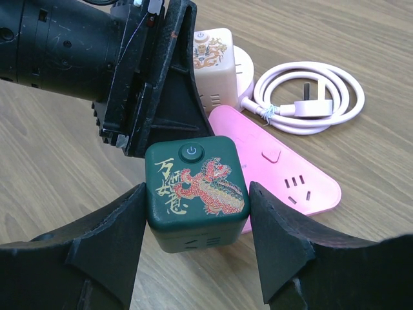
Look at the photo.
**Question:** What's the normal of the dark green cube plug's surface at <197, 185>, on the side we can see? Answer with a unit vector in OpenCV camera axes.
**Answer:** x=0.02, y=-0.46, z=-0.89

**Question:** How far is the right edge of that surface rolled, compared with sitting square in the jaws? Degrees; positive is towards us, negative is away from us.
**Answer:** -2

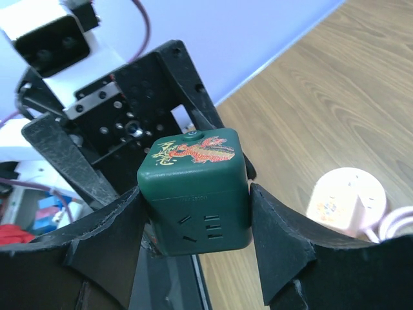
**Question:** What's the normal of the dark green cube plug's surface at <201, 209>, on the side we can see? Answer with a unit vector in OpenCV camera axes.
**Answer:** x=-0.02, y=0.42, z=-0.91

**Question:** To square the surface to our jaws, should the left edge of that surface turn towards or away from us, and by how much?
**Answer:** turn it towards us by 1 degree

